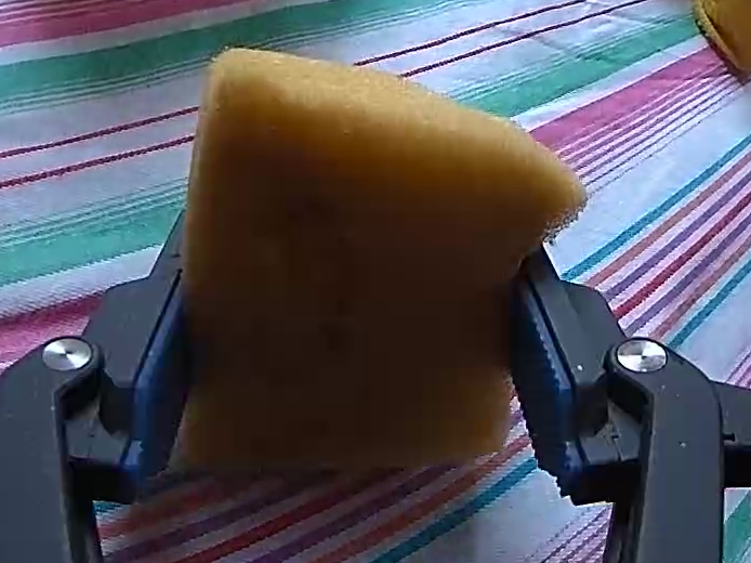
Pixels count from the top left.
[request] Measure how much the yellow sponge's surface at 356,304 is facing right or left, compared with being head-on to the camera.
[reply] 9 deg right
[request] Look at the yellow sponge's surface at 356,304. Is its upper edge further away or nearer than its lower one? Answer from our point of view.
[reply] nearer
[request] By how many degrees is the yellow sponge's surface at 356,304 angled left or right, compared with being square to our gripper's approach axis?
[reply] 6 deg right
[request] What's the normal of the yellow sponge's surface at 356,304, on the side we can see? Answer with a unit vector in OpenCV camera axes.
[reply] (0.16, 0.49, -0.86)
